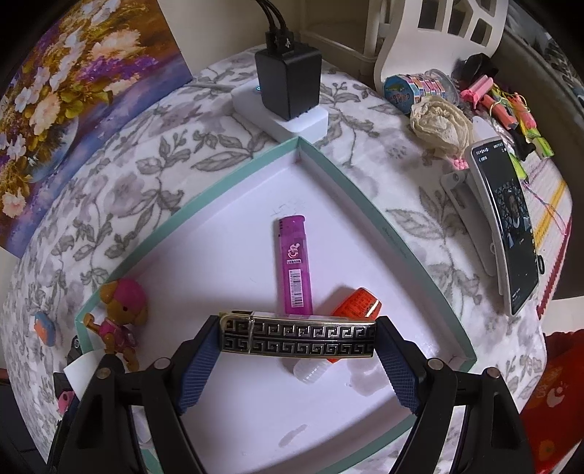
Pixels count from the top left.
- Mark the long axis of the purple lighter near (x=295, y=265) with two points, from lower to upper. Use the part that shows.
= (x=298, y=315) and (x=292, y=215)
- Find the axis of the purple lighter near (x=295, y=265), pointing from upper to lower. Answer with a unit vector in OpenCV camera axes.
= (0.05, 0.94, -0.34)
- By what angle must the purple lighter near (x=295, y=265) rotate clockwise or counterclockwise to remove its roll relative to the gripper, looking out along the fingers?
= turn it clockwise by 4 degrees
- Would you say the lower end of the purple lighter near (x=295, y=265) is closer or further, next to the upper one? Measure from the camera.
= closer
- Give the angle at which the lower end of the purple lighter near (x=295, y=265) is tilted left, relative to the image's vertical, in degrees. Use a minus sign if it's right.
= -3
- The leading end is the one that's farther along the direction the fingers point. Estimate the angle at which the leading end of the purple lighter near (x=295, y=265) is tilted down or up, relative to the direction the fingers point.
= up by 60 degrees
